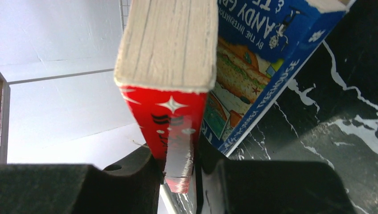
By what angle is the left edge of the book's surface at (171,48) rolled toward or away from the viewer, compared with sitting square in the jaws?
1 degree away from the viewer
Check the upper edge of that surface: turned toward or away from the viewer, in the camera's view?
away from the viewer
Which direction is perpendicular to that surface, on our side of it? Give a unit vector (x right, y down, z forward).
[-0.01, -0.33, -0.95]
